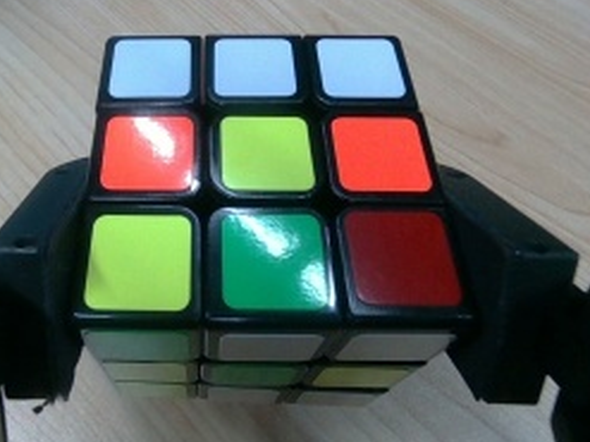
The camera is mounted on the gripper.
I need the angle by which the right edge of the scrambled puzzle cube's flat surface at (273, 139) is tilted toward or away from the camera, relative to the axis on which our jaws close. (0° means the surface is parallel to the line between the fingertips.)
Toward by 2 deg.
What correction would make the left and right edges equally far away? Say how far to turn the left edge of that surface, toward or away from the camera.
Turn it away from the camera by 6 deg.
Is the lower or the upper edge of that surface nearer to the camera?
Lower.
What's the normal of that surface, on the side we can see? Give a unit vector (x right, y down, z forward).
x=0.13, y=-0.41, z=-0.90
